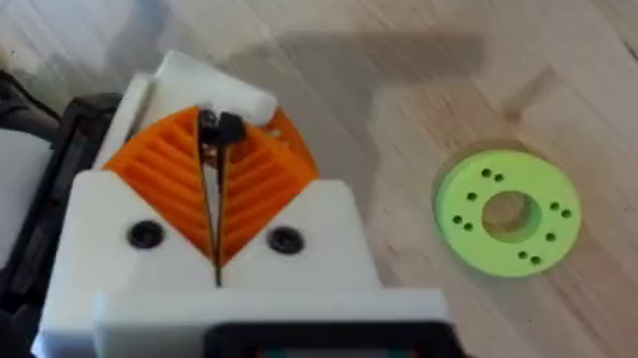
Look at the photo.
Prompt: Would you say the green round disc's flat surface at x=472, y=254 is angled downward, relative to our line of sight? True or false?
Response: true

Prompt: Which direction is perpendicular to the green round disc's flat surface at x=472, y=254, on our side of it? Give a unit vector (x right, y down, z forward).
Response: (0.01, 0.25, -0.97)

